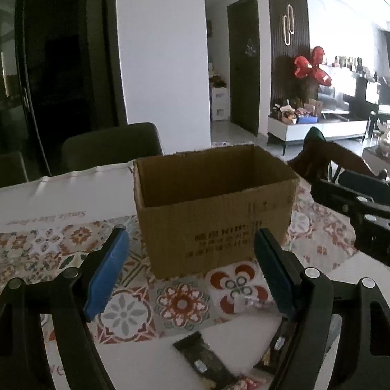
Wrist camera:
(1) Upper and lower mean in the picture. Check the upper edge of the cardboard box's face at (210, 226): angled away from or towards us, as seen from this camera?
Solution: Towards.
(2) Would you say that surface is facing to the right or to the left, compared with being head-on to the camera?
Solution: Right.
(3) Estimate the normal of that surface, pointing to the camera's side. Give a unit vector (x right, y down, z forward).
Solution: x=0.24, y=0.56, z=-0.79
